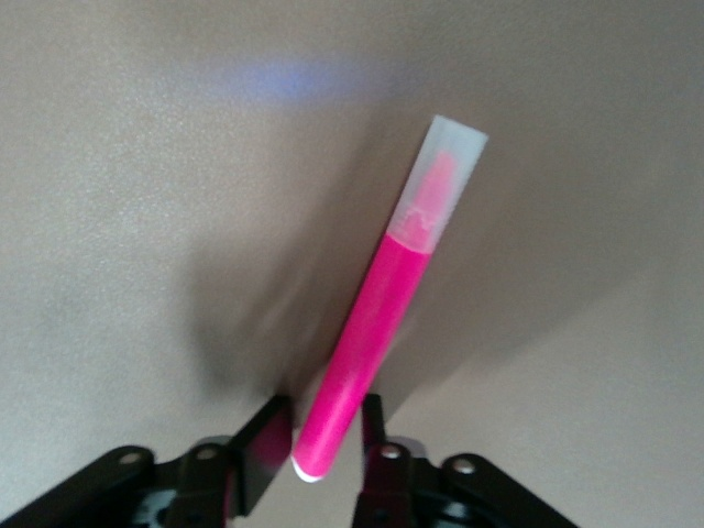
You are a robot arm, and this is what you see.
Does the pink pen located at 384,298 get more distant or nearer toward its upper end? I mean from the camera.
Nearer.
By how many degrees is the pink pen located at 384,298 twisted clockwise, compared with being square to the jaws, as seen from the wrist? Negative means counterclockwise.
24
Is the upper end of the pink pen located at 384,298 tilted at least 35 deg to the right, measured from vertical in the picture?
No.
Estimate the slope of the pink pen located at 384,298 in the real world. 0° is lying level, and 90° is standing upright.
4 deg.
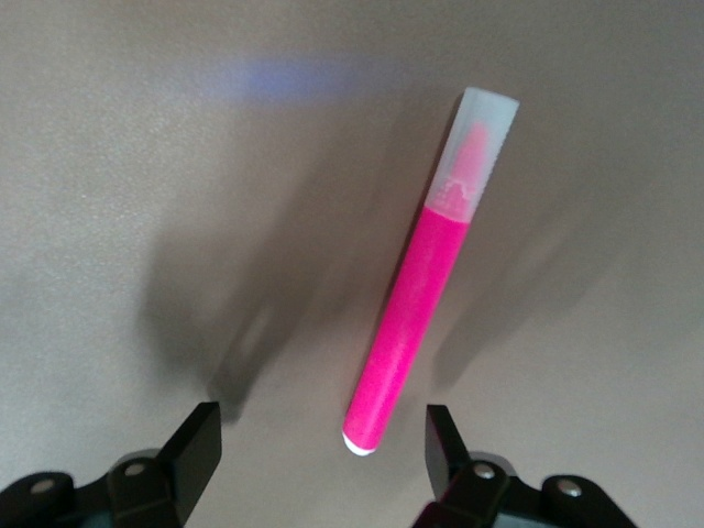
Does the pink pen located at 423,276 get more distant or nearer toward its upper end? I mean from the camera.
Nearer.
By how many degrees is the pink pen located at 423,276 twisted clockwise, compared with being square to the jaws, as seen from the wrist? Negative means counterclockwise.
17
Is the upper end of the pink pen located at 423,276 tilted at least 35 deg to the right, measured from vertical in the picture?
No.
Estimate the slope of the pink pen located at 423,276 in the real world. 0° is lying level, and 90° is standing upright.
0 deg.
